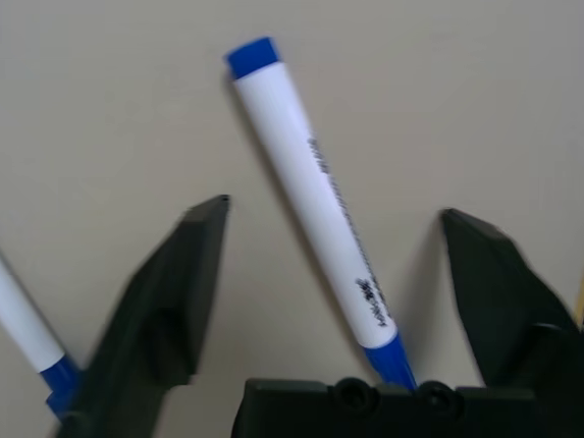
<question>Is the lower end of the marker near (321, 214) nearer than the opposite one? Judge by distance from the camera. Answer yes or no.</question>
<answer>no</answer>
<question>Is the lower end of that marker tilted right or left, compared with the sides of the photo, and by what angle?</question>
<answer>right by 24°</answer>
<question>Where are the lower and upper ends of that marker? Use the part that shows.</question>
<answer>(400, 394) and (245, 45)</answer>
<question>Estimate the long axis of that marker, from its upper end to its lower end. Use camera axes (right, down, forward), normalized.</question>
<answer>[0.40, 0.86, 0.30]</answer>
